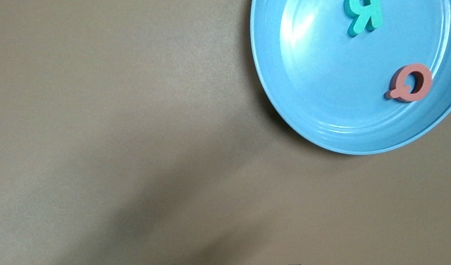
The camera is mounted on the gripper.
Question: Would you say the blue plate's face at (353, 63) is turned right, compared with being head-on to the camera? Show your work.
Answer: Normal (right, down, forward): x=0.11, y=0.08, z=-0.99
Result: Yep

